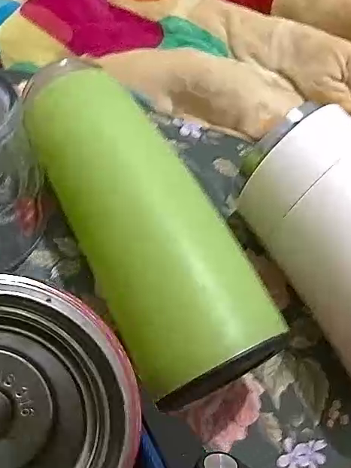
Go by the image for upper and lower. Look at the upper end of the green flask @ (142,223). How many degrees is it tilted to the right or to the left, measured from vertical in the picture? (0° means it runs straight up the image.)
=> To the left by 29°
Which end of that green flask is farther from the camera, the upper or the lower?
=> The upper end
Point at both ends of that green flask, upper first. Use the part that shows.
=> (45,67) and (225,387)
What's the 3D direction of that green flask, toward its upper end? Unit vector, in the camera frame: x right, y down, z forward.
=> (-0.47, -0.79, 0.40)
